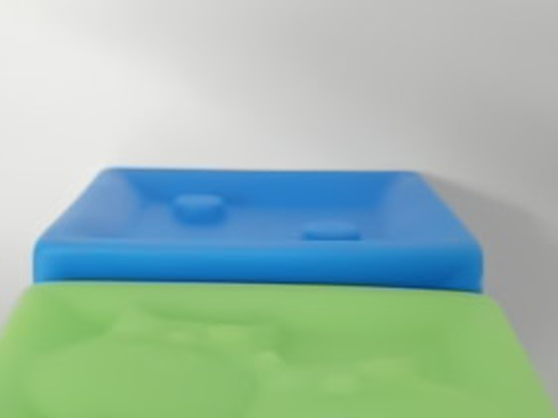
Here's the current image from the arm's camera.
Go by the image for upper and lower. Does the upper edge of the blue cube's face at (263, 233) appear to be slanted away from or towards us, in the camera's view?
away from us
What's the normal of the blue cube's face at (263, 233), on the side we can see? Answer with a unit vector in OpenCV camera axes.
(0.01, -0.98, -0.19)
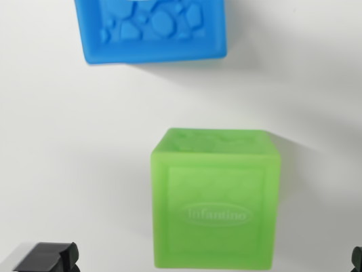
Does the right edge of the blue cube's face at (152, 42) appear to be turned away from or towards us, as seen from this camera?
towards us
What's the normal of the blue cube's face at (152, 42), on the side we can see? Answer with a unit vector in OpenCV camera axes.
(-0.12, 0.20, -0.97)
